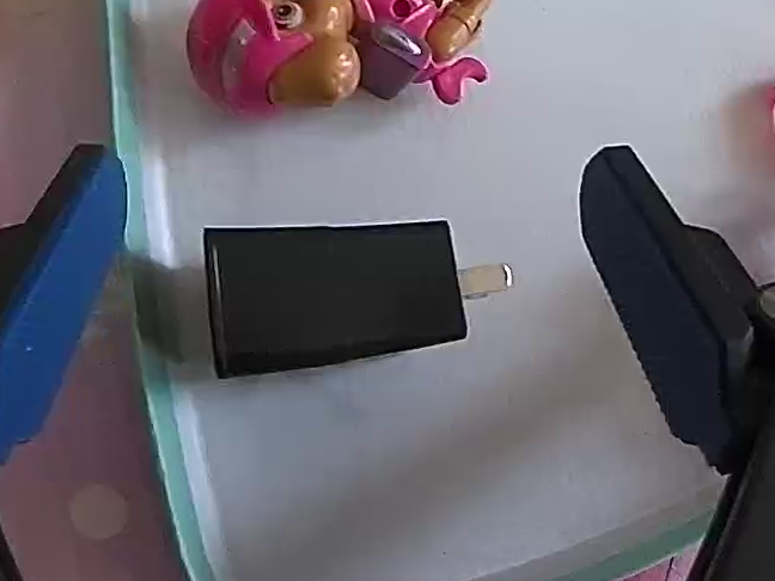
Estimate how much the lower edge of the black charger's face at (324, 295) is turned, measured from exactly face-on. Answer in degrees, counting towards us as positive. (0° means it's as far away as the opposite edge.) 8
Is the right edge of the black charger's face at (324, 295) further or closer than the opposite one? further
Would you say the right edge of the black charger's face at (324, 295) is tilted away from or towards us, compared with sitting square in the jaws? away
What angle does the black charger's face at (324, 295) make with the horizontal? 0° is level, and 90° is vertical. 4 degrees
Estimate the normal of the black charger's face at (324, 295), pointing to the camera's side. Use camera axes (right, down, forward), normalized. (0.26, -0.14, -0.95)
